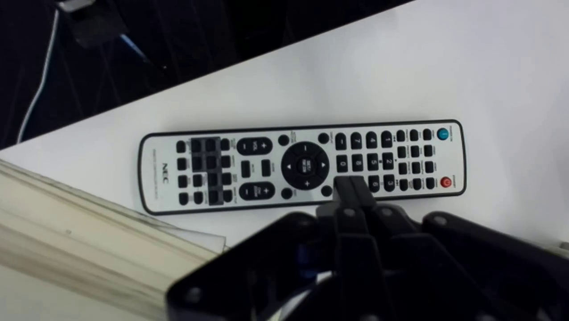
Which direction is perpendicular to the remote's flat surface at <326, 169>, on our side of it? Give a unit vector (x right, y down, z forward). x=0.12, y=-0.03, z=-0.99
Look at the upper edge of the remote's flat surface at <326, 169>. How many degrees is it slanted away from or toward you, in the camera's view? 0°
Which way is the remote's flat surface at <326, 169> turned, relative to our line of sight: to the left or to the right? Right
